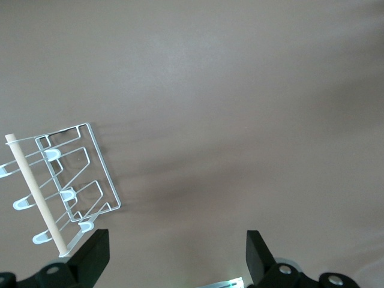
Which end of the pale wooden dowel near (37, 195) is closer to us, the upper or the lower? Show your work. Ends: upper (9, 134); lower (65, 255)
Axis, lower to upper (right, down, forward): [-0.27, -0.94, -0.21]
Result: Upper.
